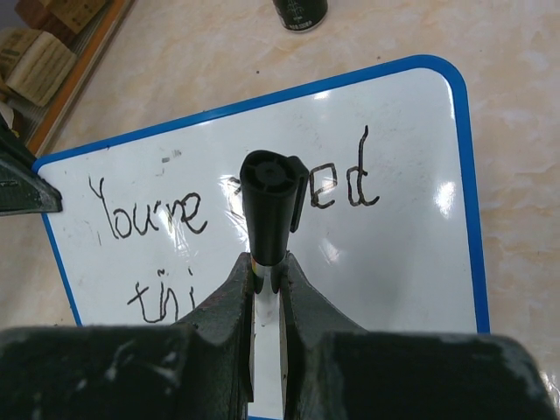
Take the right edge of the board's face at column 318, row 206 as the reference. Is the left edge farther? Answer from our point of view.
Yes
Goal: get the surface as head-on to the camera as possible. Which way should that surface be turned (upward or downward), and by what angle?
Turn it upward by 13 deg
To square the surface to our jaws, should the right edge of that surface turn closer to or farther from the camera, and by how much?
Turn it farther from the camera by 22 deg
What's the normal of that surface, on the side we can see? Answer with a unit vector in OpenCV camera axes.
(-0.36, 0.22, -0.91)
